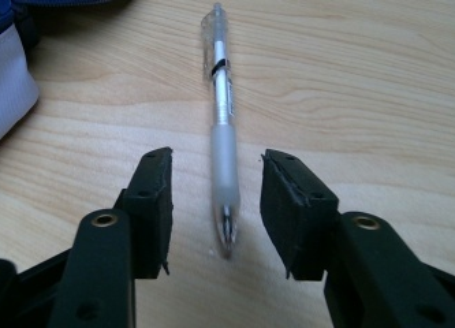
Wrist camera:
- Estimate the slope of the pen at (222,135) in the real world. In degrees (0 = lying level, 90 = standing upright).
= 2°.
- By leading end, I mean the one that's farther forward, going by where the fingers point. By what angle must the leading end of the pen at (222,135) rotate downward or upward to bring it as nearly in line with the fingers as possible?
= Turn it down by 45°.
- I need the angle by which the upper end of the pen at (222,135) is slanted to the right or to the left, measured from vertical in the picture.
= Left by 4°.
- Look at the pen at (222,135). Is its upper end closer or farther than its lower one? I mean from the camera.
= Farther.
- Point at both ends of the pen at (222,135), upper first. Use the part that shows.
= (213,3) and (230,257)
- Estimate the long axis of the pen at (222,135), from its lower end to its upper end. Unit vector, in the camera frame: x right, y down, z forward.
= [-0.06, -0.89, 0.45]
